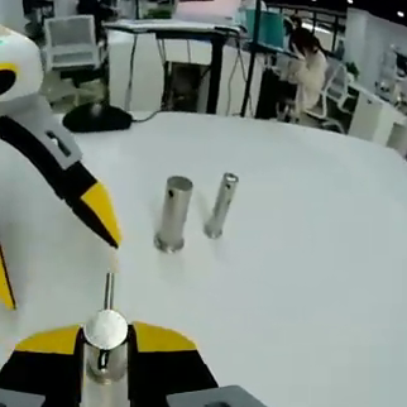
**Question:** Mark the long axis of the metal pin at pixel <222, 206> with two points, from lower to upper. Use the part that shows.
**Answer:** <210, 237> and <232, 173>

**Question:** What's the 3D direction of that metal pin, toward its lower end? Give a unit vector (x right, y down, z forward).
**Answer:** (-0.23, 0.76, 0.61)

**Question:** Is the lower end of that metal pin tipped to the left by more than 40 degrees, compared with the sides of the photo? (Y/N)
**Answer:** N

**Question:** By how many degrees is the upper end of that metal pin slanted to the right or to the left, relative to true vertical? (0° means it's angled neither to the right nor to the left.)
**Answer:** To the right by 1 degree

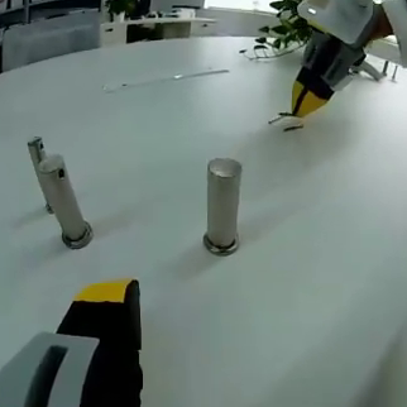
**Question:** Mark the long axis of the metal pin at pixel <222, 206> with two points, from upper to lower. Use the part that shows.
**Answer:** <224, 158> and <221, 254>

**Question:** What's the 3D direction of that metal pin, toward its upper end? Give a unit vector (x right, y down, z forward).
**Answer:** (-0.02, -0.73, -0.68)

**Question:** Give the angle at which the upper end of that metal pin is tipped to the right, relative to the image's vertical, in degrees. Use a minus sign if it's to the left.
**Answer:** 2

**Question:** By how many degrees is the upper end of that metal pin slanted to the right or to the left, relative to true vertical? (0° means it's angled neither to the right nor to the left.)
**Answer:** To the left by 1 degree

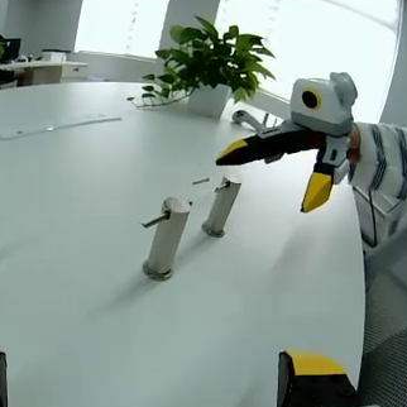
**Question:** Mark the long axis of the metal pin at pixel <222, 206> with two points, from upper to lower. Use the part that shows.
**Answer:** <233, 176> and <209, 235>

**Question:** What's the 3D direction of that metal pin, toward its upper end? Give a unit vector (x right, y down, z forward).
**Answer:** (0.30, -0.82, -0.49)

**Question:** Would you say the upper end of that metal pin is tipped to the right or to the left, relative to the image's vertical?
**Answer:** To the right

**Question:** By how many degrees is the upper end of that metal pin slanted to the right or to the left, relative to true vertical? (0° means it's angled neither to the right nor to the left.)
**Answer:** To the right by 1 degree

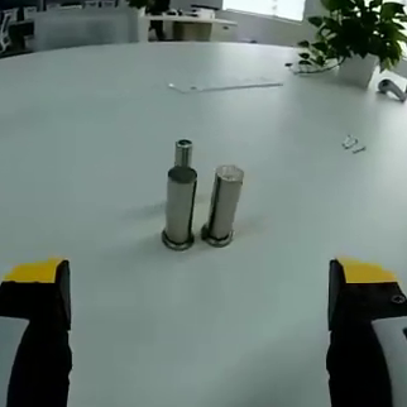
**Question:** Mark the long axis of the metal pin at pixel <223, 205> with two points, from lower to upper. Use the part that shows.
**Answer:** <215, 246> and <230, 165>

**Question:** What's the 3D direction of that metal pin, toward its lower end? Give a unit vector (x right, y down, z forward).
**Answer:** (-0.09, 0.73, 0.67)

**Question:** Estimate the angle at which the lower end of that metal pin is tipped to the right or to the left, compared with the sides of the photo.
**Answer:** To the left by 11 degrees

